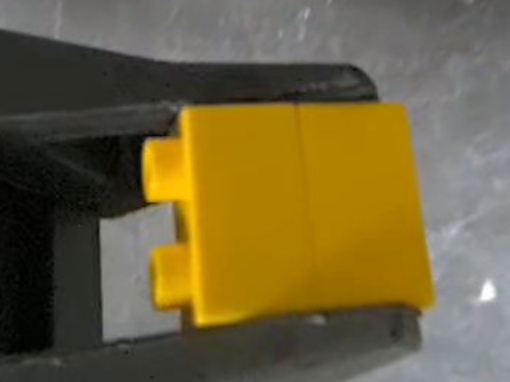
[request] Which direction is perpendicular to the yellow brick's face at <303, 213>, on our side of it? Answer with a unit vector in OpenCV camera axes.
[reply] [0.32, -0.11, -0.94]
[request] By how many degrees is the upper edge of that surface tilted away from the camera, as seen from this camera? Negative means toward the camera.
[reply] 6
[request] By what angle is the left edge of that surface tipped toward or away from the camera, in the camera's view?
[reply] 21° toward
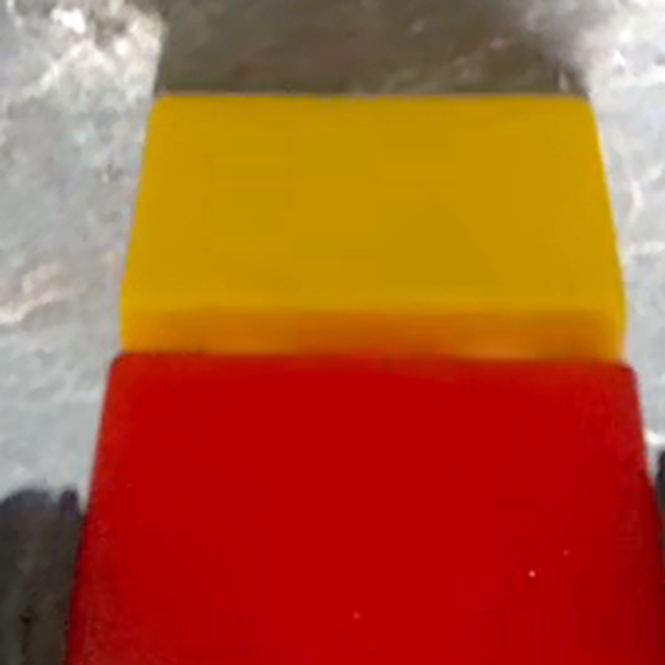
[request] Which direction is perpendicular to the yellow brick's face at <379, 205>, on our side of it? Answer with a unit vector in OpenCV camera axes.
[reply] [-0.04, -0.71, -0.71]
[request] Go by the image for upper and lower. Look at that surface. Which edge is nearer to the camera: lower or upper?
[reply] lower
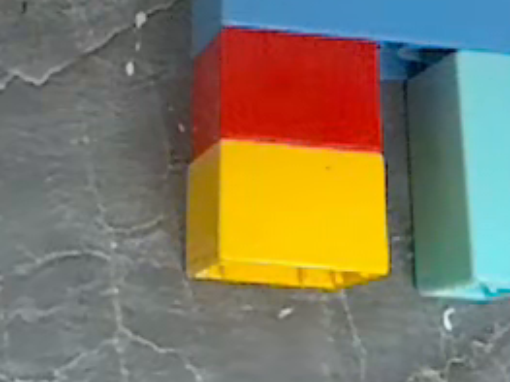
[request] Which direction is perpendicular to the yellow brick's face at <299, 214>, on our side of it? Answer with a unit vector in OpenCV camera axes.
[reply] [0.25, -0.10, -0.96]
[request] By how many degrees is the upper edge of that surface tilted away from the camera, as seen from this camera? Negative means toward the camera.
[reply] 6
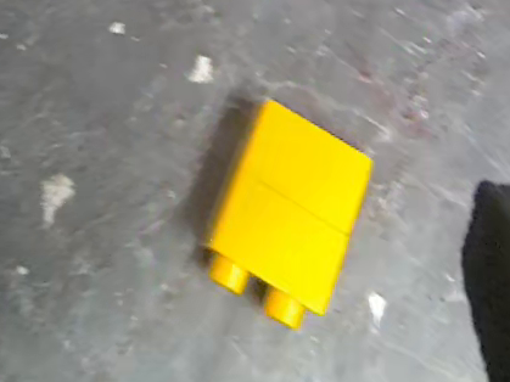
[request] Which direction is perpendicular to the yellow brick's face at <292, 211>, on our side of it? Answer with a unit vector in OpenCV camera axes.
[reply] [0.20, -0.05, -0.98]
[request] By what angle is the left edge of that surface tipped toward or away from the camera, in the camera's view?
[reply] 14° toward
